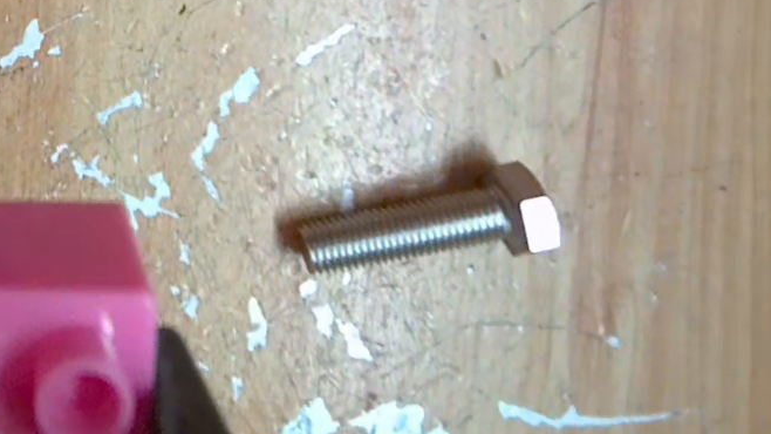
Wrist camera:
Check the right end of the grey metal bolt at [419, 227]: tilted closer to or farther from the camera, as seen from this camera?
Farther

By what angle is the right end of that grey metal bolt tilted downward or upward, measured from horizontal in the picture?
10° up

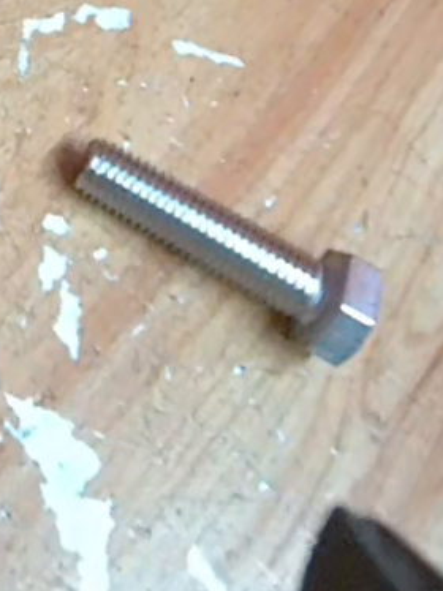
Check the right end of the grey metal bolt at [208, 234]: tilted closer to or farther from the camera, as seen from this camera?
Farther

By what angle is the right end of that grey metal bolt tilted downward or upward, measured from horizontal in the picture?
30° down

